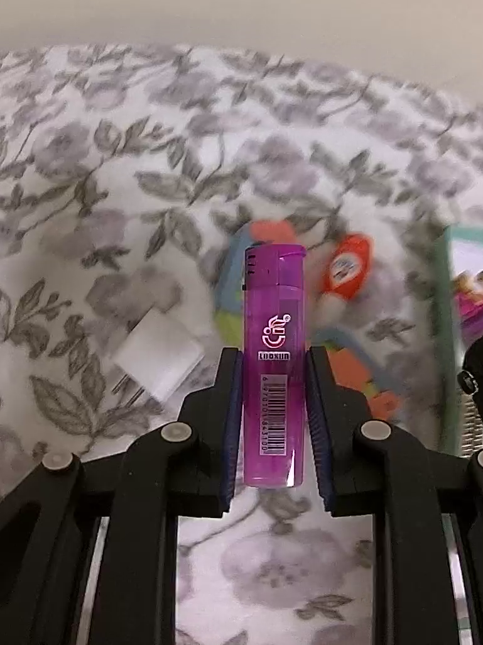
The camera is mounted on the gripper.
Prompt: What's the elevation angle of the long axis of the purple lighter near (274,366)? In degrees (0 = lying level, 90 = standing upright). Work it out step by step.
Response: Ends: upper (275,243); lower (273,489)
Axis, lower to upper (right, down, forward): [0.02, -1.00, 0.09]
Up: [0.01, -0.34, -0.94]
Result: 15 degrees.

